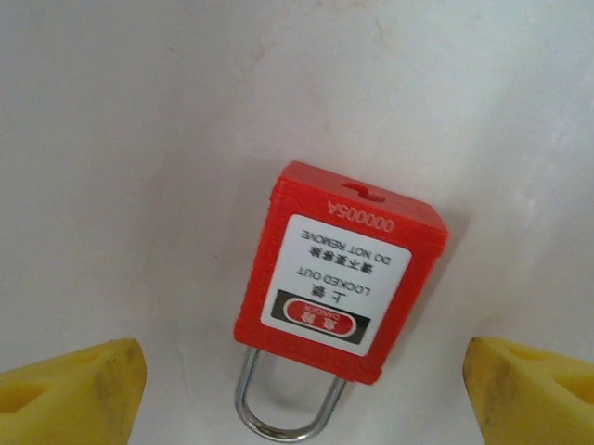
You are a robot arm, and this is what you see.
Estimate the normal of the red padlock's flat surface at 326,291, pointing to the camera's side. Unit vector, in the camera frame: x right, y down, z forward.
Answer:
[-0.12, 0.35, -0.93]
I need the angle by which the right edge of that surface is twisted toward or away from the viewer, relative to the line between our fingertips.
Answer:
6° toward
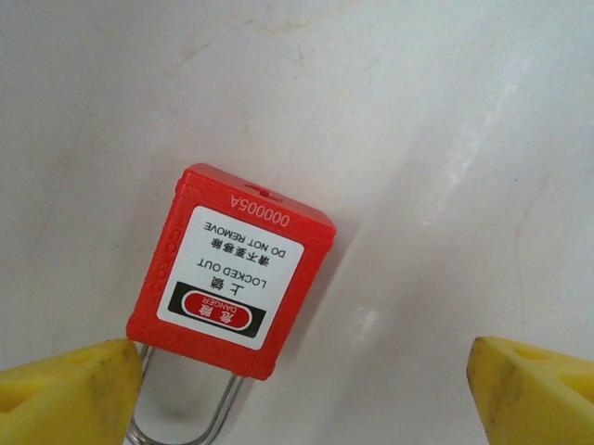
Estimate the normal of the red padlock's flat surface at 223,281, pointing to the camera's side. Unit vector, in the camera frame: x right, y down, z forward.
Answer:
[0.10, 0.24, -0.97]
